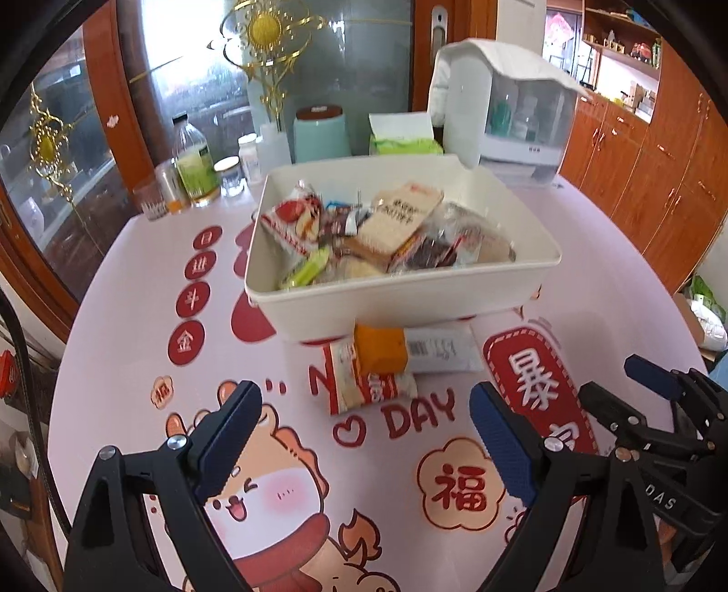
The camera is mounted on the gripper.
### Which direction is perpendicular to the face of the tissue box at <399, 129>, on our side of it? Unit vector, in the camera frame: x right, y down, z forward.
(0.09, 0.12, -0.99)

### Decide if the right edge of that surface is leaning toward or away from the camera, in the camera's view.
away from the camera

